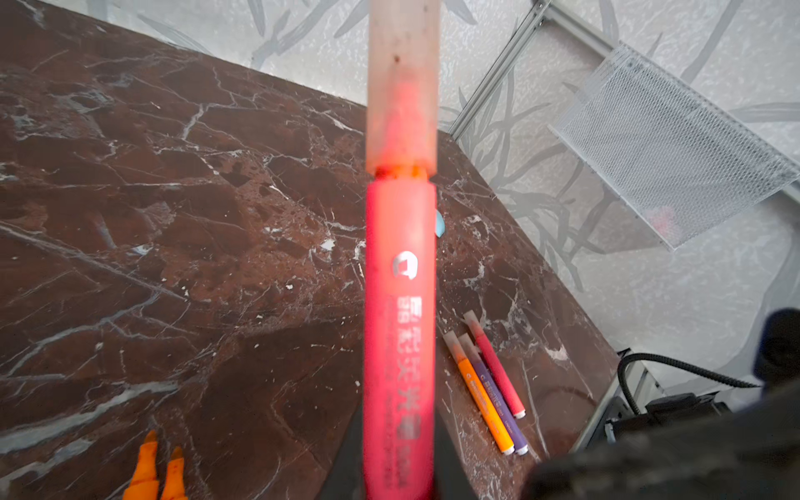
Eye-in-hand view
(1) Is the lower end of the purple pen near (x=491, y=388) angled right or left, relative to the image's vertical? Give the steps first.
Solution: Ends: lower (x=526, y=453); upper (x=462, y=334)
Result: Right
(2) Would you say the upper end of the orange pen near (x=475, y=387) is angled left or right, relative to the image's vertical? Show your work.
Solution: Ends: upper (x=447, y=332); lower (x=510, y=454)
Result: Left
